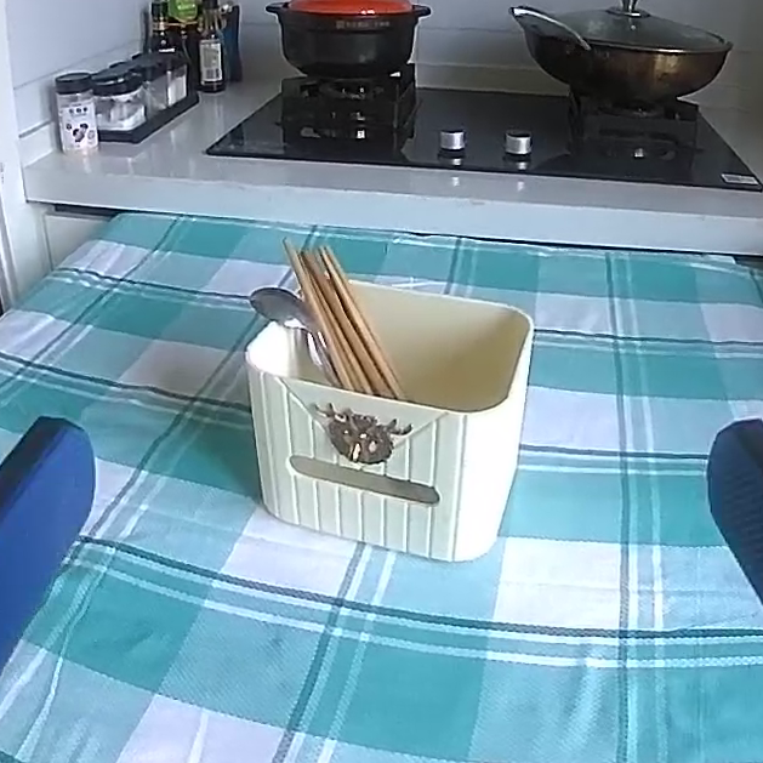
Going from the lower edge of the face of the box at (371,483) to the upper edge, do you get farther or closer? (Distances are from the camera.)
closer

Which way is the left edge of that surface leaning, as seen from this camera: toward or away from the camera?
away

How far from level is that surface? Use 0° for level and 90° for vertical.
90°

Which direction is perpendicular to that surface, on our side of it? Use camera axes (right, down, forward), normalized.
[-0.32, 0.56, -0.77]

